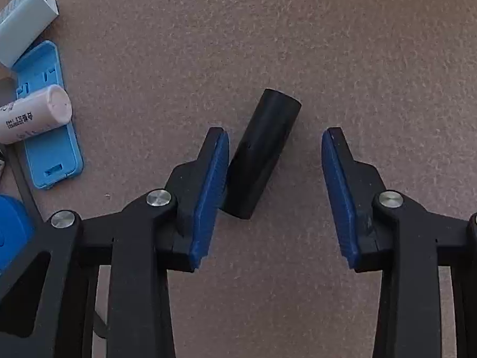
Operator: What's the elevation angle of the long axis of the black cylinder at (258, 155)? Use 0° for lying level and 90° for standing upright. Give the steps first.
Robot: Ends: lower (231, 215); upper (283, 93)
Axis, upper to lower (right, down, forward): x=-0.39, y=0.91, z=0.14
Up: x=-0.19, y=0.01, z=-0.98
Result: 4°
